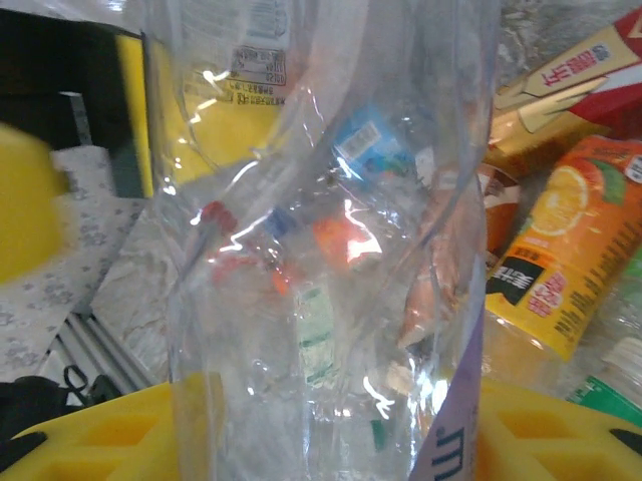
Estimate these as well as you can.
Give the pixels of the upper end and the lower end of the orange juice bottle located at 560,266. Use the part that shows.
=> 617,138 and 508,383
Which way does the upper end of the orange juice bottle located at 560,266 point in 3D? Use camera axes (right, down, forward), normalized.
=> [0.44, -0.89, 0.07]
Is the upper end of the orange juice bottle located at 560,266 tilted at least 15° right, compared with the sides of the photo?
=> Yes.
